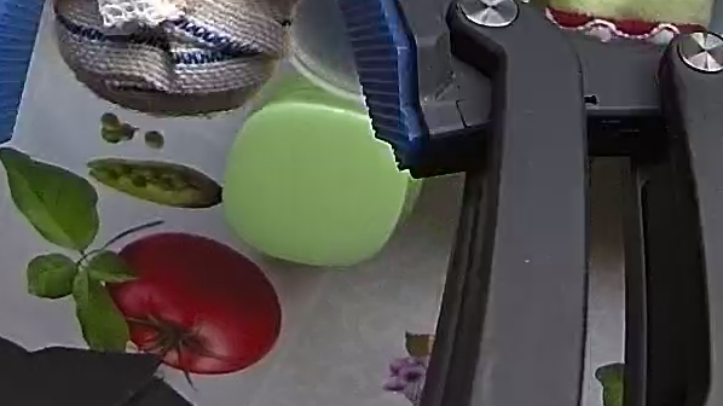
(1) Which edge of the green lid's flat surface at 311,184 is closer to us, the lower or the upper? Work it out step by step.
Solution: Normal (right, down, forward): (-0.15, 0.35, -0.92)
Result: upper
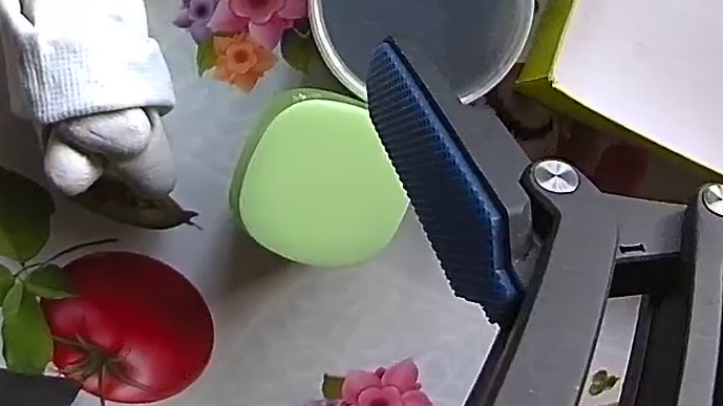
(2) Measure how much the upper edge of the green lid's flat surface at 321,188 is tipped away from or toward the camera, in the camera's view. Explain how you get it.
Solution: Normal (right, down, forward): (0.13, 0.15, -0.98)
Result: 7 degrees toward
